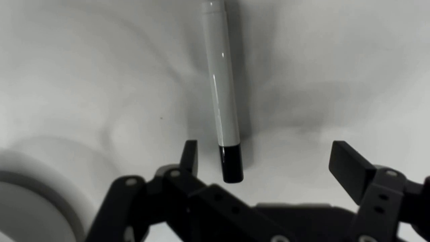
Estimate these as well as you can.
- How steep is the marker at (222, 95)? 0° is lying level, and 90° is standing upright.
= 8°
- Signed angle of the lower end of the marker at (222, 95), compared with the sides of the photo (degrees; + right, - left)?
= 7
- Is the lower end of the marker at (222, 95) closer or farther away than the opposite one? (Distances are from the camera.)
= Farther away
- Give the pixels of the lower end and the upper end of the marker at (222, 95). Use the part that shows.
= (234, 182) and (210, 0)
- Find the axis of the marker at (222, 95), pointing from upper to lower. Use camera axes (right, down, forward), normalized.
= x=0.13, y=0.96, z=0.23
